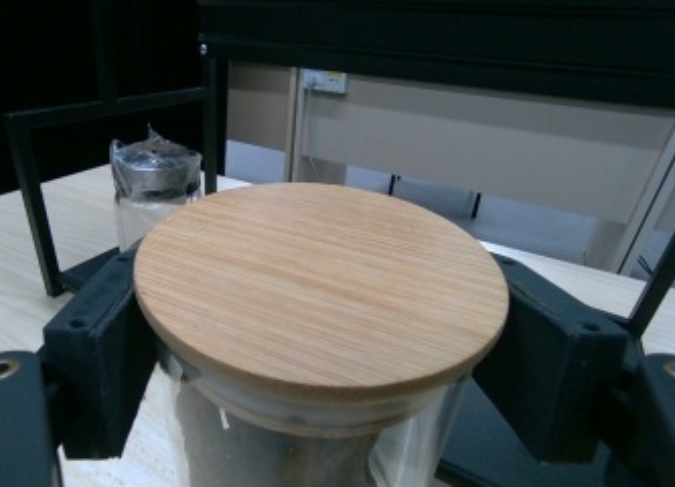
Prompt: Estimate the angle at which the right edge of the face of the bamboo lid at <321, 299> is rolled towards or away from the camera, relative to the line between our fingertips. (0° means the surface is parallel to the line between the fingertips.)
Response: 1° away

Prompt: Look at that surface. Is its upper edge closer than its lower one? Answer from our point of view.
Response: no

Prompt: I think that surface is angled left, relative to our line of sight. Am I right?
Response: no

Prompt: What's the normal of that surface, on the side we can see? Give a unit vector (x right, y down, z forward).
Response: x=0.11, y=-0.84, z=-0.53

